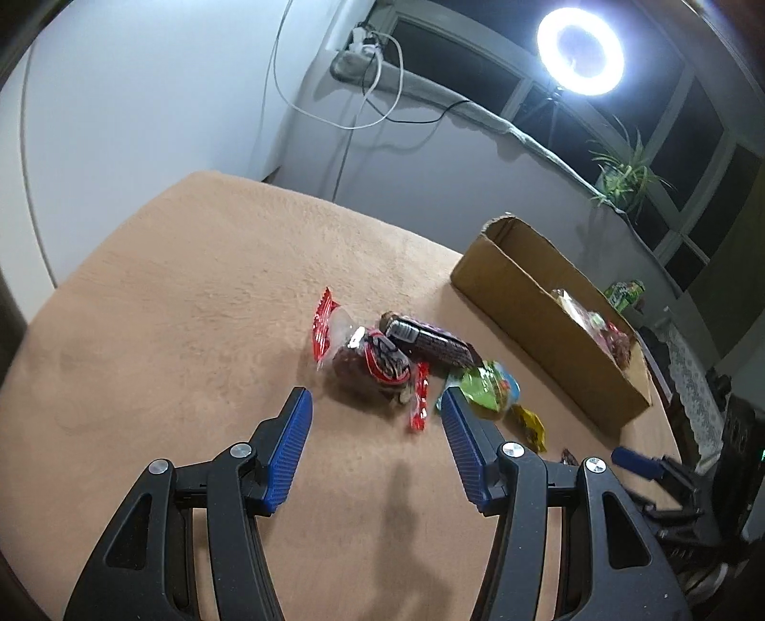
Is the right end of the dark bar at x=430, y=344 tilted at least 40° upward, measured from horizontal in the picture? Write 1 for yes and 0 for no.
0

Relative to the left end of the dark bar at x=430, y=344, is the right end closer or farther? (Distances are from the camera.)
Farther.

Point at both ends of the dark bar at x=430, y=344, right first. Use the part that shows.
x=481, y=368 and x=379, y=320

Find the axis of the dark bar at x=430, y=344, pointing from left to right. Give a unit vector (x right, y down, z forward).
x=0.89, y=0.43, z=0.14

